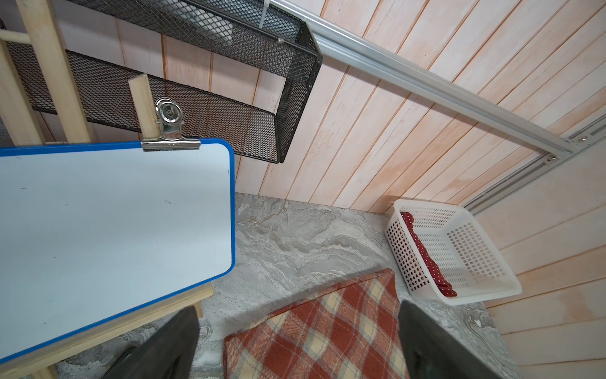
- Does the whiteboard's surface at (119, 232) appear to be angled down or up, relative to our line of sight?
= down
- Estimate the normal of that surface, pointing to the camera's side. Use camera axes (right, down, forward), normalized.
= [0.56, 0.47, -0.68]
